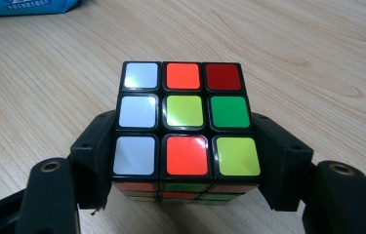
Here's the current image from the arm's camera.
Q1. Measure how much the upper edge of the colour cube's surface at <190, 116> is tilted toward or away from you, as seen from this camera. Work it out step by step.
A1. Normal (right, down, forward): [0.10, -0.46, -0.88]
Result: 28 deg away from me

